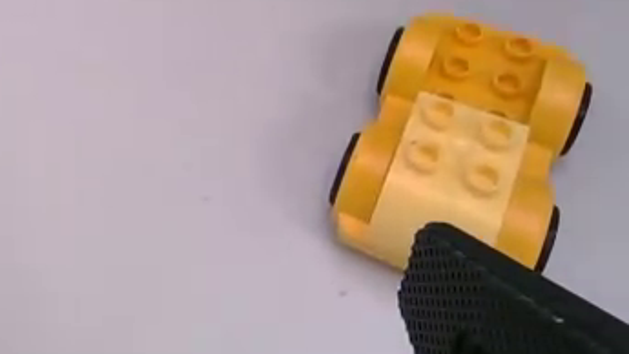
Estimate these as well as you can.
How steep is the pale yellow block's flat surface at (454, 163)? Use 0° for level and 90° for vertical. 1°
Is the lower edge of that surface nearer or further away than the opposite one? nearer
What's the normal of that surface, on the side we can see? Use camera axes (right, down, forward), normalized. [0.05, -0.40, -0.91]
